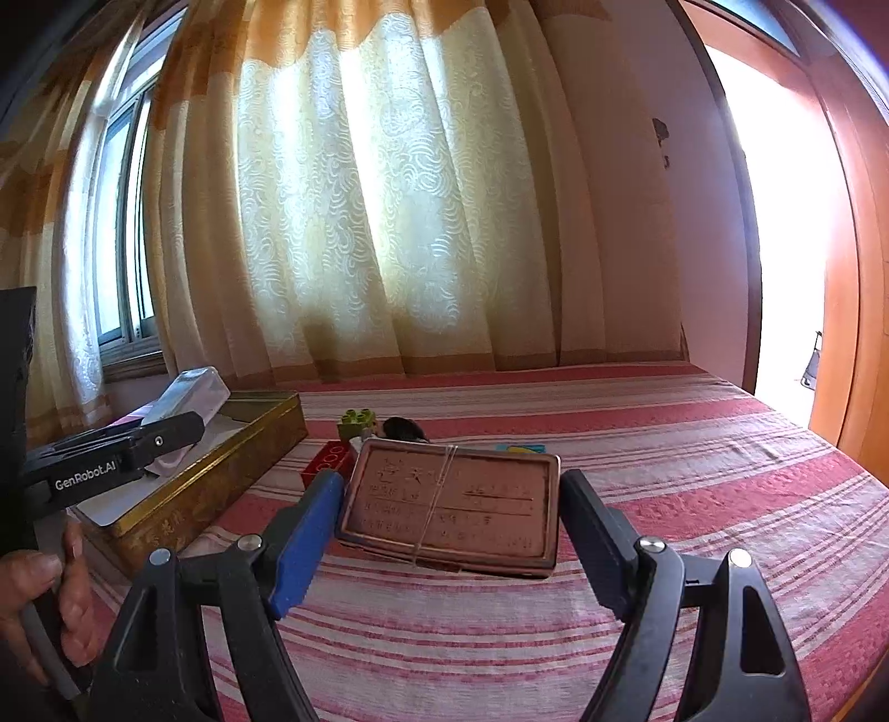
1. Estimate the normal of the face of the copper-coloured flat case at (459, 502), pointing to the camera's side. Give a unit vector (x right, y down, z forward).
[-0.13, -0.69, -0.71]
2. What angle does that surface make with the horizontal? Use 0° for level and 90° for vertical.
32 deg
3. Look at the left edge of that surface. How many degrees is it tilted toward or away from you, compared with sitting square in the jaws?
away by 7 deg
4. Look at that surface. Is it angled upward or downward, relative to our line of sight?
up
